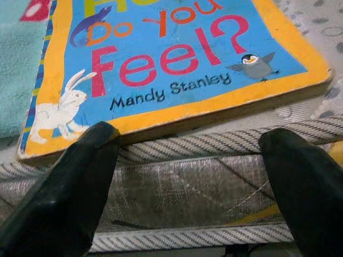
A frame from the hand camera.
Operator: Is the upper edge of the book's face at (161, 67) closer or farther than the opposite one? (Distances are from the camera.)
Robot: Farther
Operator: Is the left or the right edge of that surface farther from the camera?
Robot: The left edge
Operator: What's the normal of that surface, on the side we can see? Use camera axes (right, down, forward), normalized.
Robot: (-0.18, -0.50, -0.85)
